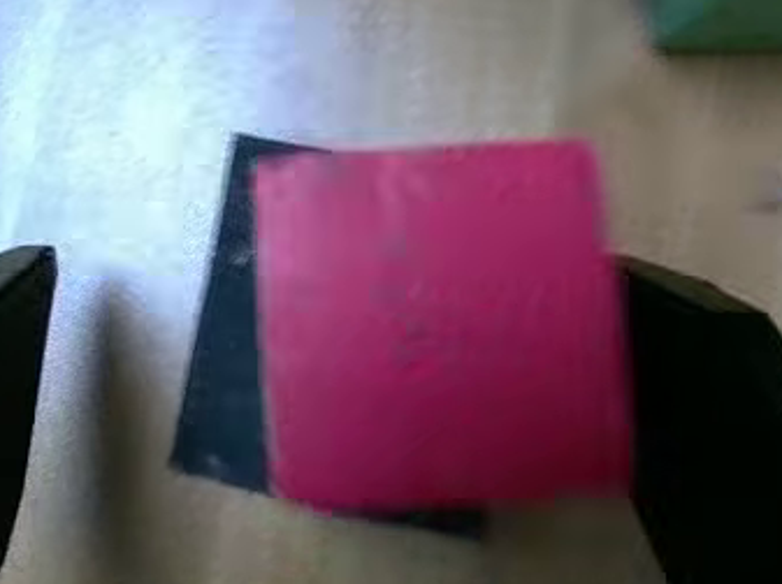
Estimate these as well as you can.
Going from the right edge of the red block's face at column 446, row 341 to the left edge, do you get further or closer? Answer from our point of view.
closer
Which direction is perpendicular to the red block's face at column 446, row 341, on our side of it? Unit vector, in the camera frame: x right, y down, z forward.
x=0.10, y=-0.03, z=-0.99
